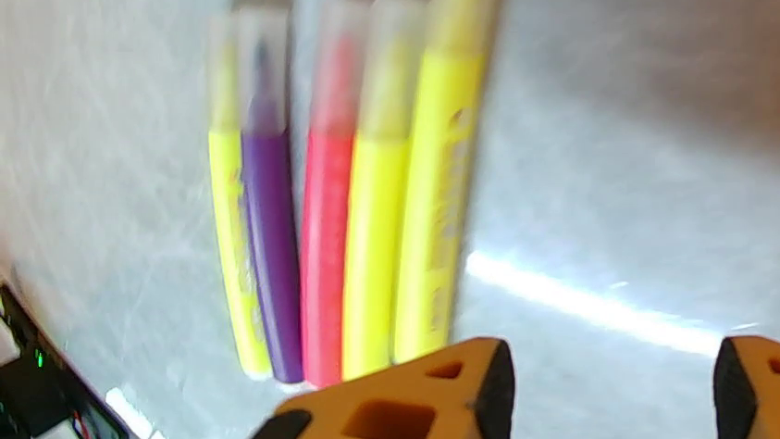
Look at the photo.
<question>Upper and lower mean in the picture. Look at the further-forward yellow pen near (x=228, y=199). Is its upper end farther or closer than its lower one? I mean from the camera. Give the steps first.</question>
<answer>Ends: upper (x=223, y=15); lower (x=258, y=378)
Axis, lower to upper (right, down, forward): (0.00, -0.93, -0.36)
Result: closer</answer>
